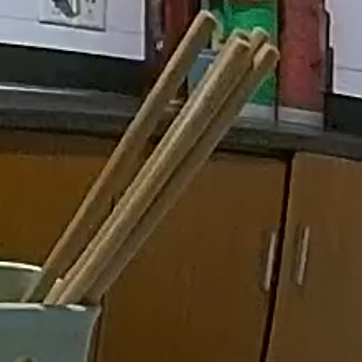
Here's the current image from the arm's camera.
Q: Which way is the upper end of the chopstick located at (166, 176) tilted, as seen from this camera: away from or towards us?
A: towards
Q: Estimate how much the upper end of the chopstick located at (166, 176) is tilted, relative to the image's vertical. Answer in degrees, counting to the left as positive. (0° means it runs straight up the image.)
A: -36
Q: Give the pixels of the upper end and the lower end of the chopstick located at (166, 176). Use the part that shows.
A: (263, 35) and (63, 314)
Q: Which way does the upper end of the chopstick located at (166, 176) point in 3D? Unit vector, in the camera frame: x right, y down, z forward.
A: x=0.61, y=-0.78, z=-0.16
